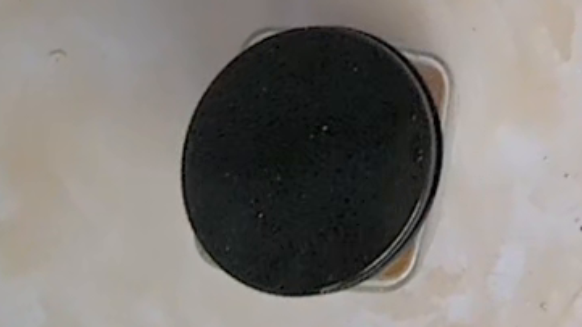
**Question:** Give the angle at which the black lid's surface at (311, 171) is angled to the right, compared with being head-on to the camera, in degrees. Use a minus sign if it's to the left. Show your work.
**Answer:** Normal (right, down, forward): [-0.12, 0.03, -0.99]
Result: -6

